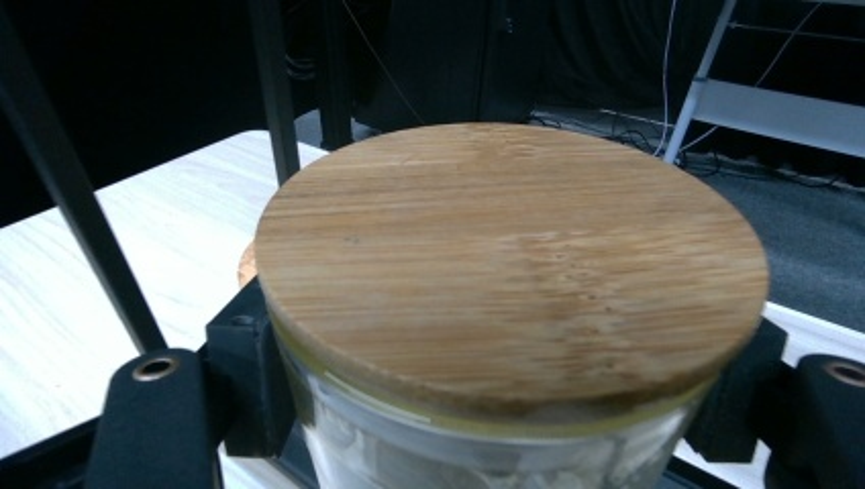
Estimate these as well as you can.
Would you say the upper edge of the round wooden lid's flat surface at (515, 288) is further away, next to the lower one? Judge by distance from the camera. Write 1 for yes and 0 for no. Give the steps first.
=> Normal (right, down, forward): [0.02, -0.77, -0.64]
Result: 1
